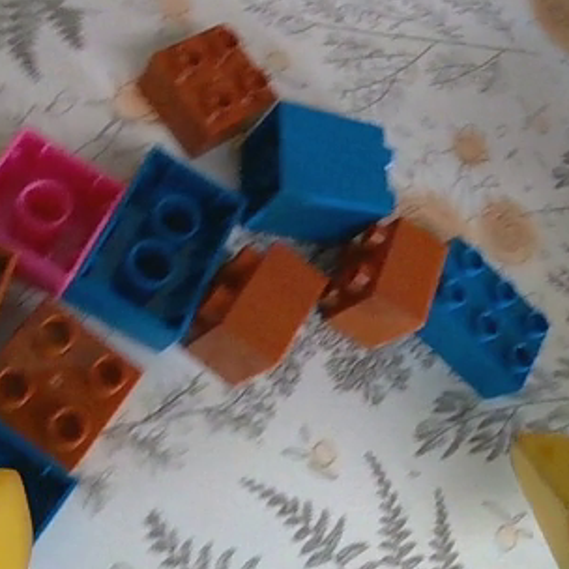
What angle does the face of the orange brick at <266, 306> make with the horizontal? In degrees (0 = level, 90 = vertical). 1 deg
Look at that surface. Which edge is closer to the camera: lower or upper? lower
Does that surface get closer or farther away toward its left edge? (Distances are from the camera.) closer
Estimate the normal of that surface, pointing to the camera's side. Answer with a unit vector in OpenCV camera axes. (0.45, -0.28, -0.85)
